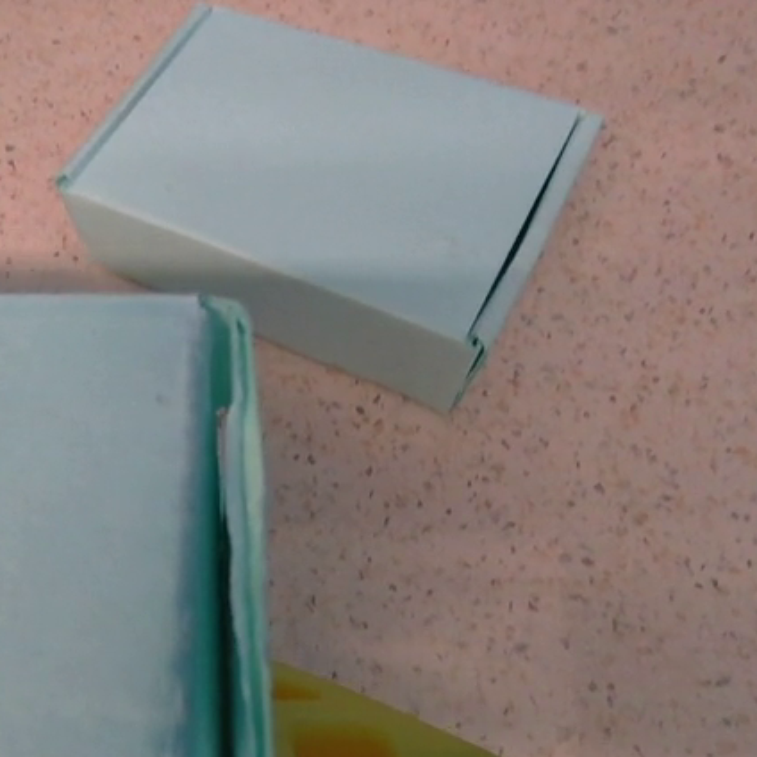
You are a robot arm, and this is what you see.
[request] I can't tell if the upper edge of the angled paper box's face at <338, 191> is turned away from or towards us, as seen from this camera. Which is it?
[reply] away
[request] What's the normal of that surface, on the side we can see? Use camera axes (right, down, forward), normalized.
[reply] (0.09, -0.48, -0.87)
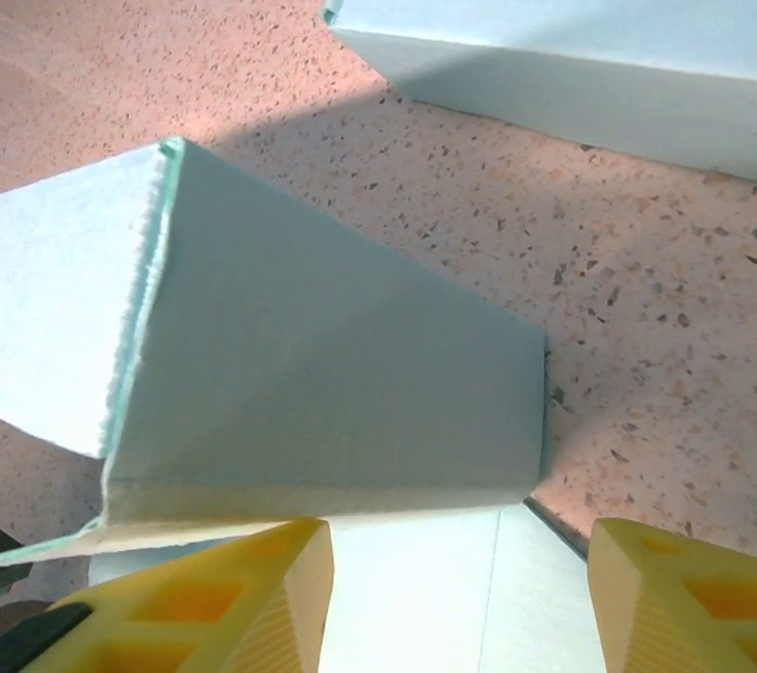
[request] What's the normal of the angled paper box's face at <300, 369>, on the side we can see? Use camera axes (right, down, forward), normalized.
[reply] (0.73, -0.02, -0.68)
